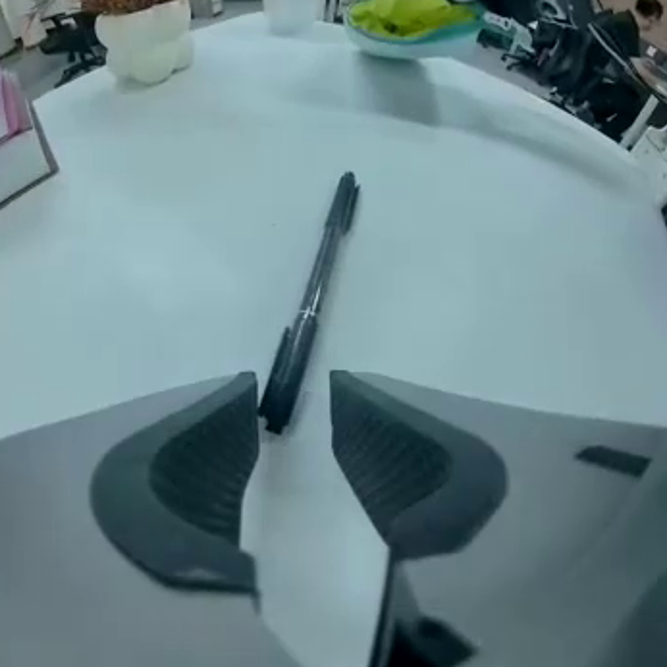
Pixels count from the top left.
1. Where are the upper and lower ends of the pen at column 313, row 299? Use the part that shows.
column 352, row 172 and column 267, row 431
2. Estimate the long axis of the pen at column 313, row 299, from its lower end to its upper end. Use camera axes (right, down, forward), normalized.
(0.25, -0.90, 0.35)
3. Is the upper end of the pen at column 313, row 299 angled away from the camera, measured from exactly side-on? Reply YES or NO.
YES
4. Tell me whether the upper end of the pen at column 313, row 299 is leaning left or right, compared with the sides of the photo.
Right
